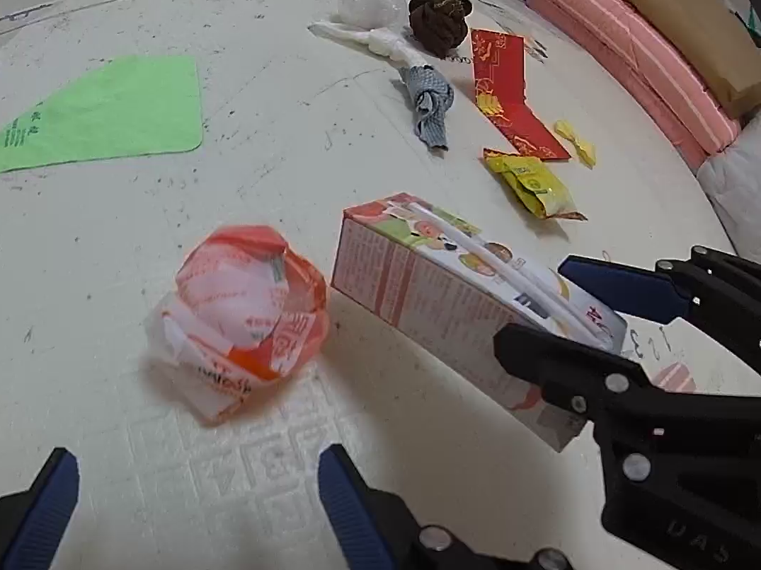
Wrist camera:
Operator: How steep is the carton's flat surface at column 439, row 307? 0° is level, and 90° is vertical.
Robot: 77°
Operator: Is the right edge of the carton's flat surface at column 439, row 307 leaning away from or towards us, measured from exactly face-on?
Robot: towards
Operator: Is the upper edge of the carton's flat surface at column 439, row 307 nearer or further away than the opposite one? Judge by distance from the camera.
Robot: nearer
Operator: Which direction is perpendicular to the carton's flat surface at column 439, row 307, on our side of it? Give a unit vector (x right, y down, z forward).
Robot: x=-0.60, y=0.30, z=-0.74
